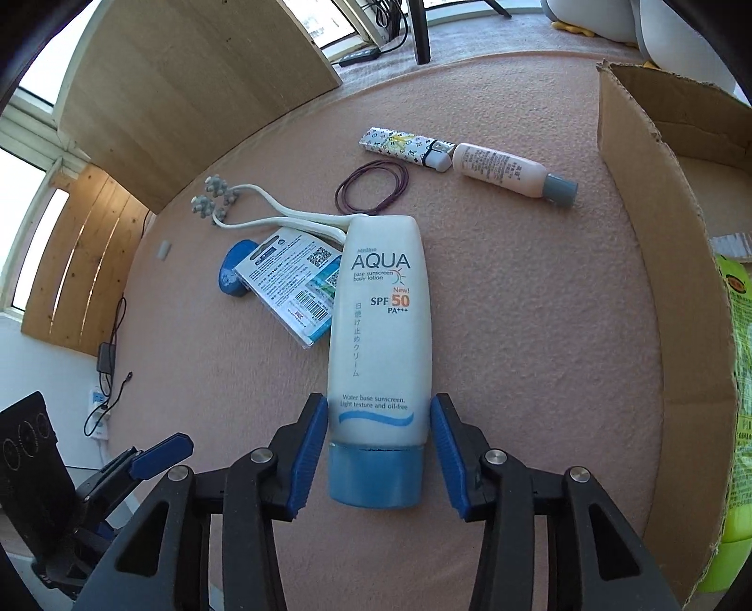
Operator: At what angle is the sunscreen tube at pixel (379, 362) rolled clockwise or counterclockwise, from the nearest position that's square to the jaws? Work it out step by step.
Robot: Ends: upper (383, 215); lower (375, 508)
Axis, lower to upper (right, down, forward): x=0.03, y=-0.93, z=0.36
Fingers: x=0.00, y=-0.19, z=0.98
Result: 2° clockwise
